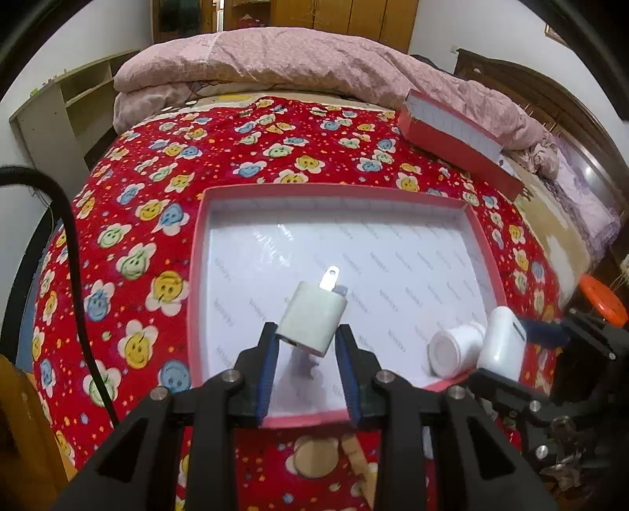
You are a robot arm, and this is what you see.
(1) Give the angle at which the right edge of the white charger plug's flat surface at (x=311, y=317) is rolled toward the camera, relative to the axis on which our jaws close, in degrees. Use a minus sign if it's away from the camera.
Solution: 2
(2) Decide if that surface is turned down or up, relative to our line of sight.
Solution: Up.
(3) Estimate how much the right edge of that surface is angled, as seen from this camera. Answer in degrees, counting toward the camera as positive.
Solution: 0
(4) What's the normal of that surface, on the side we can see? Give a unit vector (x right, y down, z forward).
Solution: [0.01, -0.44, -0.90]
